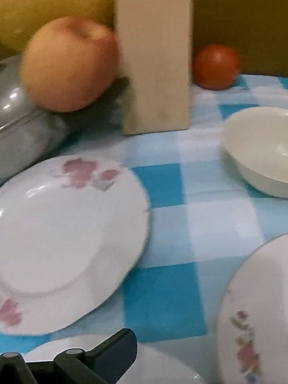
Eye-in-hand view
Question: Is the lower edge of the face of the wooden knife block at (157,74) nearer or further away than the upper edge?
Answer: further away

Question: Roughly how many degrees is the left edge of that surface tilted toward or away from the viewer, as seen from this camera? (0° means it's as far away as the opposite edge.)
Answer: 2 degrees toward the viewer

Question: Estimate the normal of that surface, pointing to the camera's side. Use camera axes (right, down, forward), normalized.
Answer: x=0.02, y=0.54, z=-0.84

